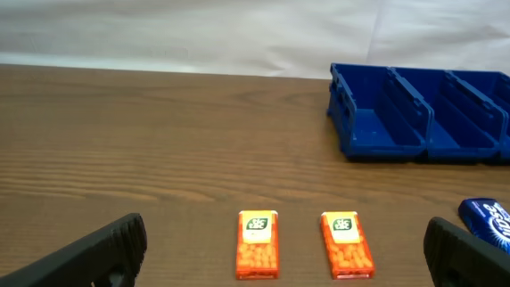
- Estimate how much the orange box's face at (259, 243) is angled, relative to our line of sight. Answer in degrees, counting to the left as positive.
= -1
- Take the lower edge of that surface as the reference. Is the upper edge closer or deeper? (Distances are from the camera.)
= deeper
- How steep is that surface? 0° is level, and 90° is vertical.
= 2 deg
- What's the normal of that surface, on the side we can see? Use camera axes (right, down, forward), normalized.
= x=0.01, y=-0.79, z=-0.62
